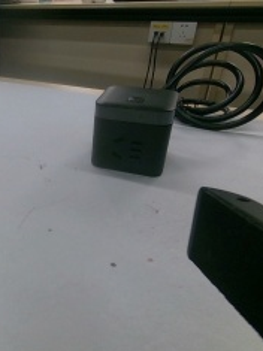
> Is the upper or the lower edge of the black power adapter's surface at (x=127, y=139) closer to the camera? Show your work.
Normal (right, down, forward): (-0.15, 0.45, -0.88)
Result: The upper edge.
